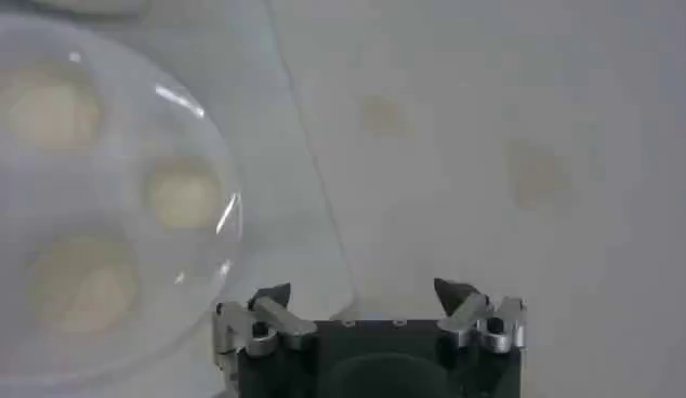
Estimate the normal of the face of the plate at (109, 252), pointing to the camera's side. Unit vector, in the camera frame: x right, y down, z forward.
[0.74, -0.29, -0.61]
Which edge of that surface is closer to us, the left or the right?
left
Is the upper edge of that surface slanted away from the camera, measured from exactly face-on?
yep
